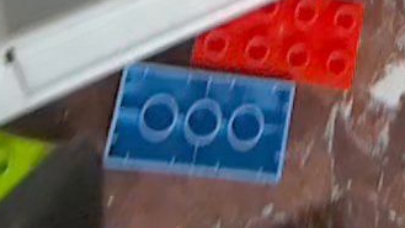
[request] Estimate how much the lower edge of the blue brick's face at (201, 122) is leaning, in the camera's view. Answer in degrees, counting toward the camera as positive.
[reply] -6
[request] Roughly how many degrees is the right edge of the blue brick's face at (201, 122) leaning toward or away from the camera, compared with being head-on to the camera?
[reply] Away by 5°.
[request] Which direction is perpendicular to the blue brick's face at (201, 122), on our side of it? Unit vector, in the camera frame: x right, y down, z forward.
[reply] (0.10, 0.09, -0.99)
